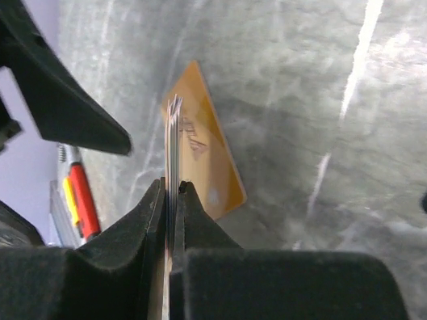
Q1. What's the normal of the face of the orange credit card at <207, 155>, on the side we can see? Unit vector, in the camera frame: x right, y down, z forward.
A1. [-0.82, 0.08, -0.57]

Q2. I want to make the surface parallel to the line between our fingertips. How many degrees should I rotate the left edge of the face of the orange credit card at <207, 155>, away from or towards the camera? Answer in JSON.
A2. {"turn": "towards", "degrees": 58}

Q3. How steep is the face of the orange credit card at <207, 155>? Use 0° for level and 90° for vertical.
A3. 1°

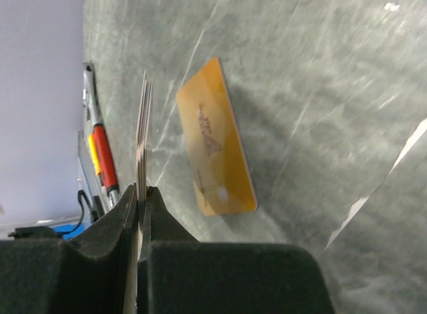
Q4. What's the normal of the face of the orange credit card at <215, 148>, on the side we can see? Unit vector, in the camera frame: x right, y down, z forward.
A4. [-0.82, 0.11, -0.55]

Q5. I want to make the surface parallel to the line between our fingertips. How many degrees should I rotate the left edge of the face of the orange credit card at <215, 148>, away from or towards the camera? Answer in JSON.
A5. {"turn": "towards", "degrees": 66}

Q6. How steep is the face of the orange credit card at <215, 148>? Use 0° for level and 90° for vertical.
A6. 1°

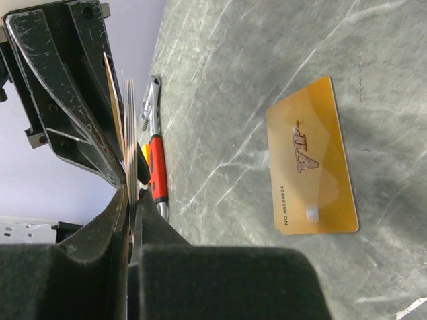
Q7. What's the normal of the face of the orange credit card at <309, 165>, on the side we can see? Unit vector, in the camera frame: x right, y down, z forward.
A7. [-0.88, -0.09, -0.47]

